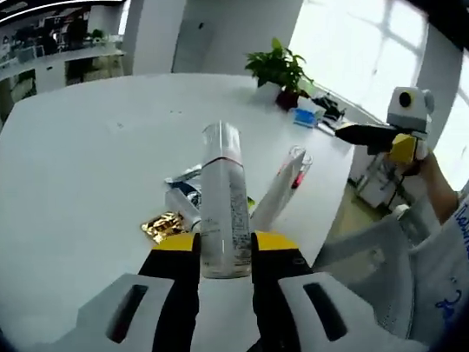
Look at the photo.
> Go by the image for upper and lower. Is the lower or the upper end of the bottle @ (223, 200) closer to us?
Lower.
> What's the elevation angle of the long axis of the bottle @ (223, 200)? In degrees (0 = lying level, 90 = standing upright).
18°.
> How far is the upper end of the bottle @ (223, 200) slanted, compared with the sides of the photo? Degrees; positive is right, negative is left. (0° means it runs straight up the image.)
-1
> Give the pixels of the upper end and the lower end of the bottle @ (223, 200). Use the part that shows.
(221, 122) and (224, 278)
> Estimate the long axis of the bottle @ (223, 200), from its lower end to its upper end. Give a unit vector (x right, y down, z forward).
[-0.05, -0.87, 0.49]
